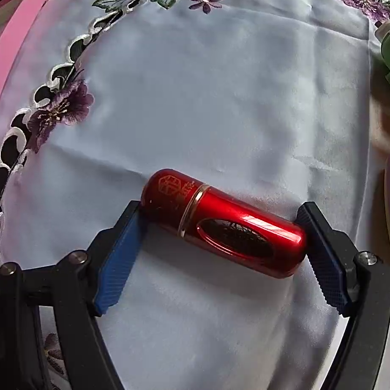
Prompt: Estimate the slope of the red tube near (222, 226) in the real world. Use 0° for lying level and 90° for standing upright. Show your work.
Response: Ends: right (301, 261); left (145, 186)
Axis, left to right (right, down, forward): [0.87, 0.44, -0.21]
Up: [-0.11, -0.24, -0.96]
Result: 0 deg

